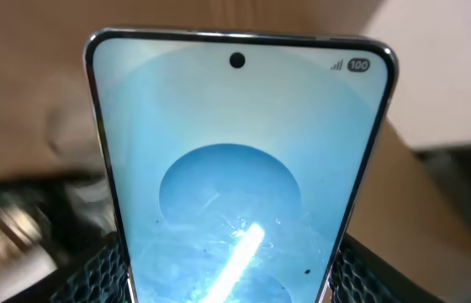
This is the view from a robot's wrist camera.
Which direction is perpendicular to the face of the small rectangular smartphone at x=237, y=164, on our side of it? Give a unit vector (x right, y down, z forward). (-0.02, 0.46, -0.89)
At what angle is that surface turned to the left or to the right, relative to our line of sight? left by 1 deg
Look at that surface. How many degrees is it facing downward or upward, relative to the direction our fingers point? down by 2 deg
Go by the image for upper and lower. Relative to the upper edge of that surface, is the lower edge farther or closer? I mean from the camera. farther
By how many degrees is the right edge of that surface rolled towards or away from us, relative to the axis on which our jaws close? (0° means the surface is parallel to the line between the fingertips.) towards by 3 deg
